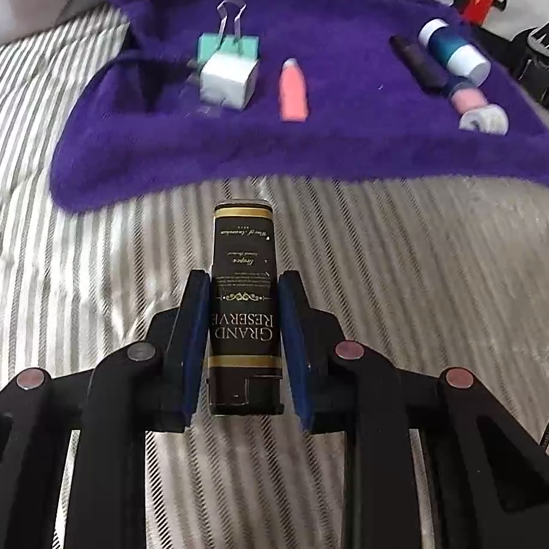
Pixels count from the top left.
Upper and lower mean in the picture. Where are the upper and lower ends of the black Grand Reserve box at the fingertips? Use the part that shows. (243, 201) and (248, 415)
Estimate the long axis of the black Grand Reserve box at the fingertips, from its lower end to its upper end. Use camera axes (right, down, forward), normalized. [-0.06, -0.94, 0.33]
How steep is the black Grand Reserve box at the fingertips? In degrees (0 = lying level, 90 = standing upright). 4 degrees
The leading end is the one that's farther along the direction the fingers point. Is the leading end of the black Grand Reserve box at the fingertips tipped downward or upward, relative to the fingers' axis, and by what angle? up by 42 degrees
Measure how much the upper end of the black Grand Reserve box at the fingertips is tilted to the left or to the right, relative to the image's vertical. left by 1 degree
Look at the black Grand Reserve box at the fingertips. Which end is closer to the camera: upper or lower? lower
